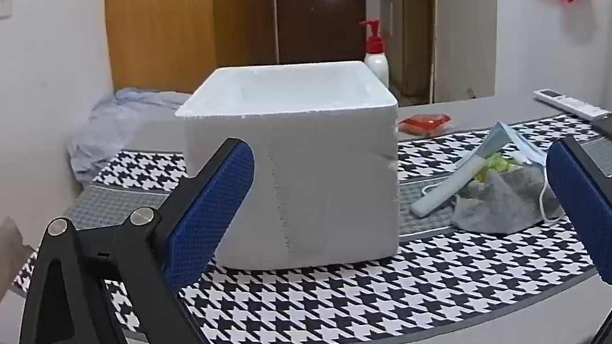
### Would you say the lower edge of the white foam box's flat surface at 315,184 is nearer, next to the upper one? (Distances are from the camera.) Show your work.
Normal (right, down, forward): (0.04, 0.49, -0.87)
Result: No

